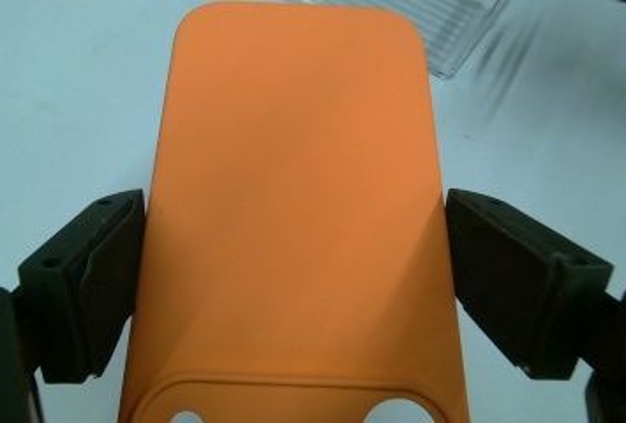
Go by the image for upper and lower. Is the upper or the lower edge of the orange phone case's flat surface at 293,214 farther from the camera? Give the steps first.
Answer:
Normal (right, down, forward): [0.12, -0.33, -0.94]
Result: the upper edge
